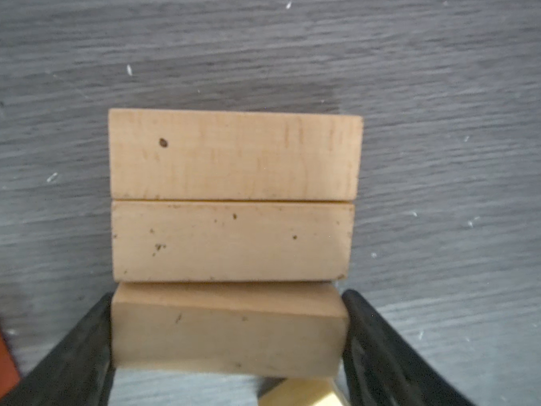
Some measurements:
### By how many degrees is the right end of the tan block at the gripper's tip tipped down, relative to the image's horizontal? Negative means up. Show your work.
Ends: right 349,326; left 108,320
Result: 1

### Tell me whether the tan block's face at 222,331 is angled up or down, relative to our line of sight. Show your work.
Normal (right, down, forward): (0.15, 0.24, -0.96)
Result: down

